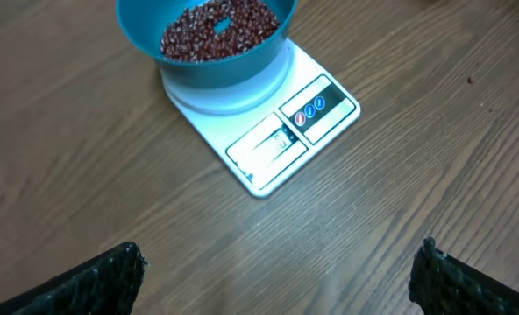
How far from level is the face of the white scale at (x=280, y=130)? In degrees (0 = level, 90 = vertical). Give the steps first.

Normal (right, down, forward): [-0.04, -0.27, -0.96]
Up: [-0.11, -0.35, -0.93]
Result: 6°

